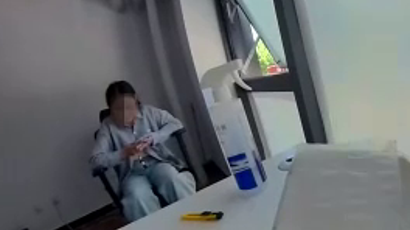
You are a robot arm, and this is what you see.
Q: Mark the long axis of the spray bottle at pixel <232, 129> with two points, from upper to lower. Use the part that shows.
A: <212, 65> and <255, 191>
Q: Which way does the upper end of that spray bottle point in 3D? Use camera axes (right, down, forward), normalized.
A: (-0.32, -0.95, -0.01)
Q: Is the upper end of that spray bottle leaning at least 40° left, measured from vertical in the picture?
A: No
